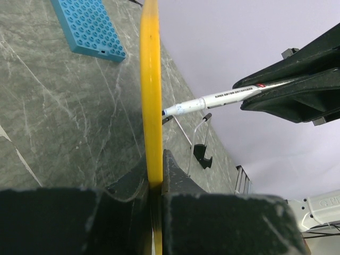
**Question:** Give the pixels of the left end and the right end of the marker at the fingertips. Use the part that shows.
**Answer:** (162, 114) and (305, 76)

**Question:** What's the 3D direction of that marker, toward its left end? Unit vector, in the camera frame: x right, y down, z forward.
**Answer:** x=-0.95, y=0.26, z=-0.19

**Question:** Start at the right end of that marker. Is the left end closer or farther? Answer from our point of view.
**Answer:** Closer

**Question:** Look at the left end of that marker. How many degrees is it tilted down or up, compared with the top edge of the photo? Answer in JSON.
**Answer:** {"direction": "down", "degrees": 15}

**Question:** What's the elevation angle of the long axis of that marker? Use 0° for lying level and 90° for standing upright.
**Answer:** 48°

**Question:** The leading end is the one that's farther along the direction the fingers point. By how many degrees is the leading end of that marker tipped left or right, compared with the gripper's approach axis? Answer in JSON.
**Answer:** {"direction": "right", "degrees": 71}

